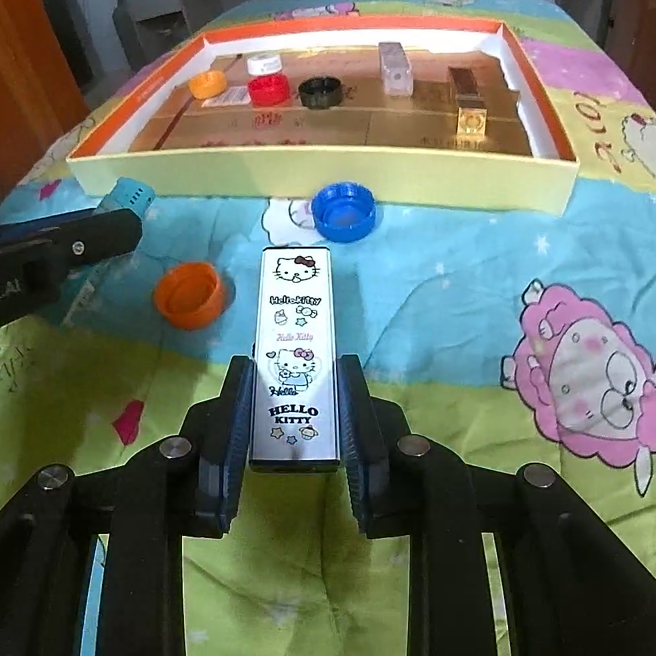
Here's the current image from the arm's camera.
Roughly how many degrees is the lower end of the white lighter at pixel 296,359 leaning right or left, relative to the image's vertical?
1° right
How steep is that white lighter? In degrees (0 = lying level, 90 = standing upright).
0°
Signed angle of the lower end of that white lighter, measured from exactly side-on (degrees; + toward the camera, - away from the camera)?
30
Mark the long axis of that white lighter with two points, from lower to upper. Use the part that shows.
298,471 and 295,247
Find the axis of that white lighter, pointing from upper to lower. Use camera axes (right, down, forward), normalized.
(0.06, 0.85, -0.53)
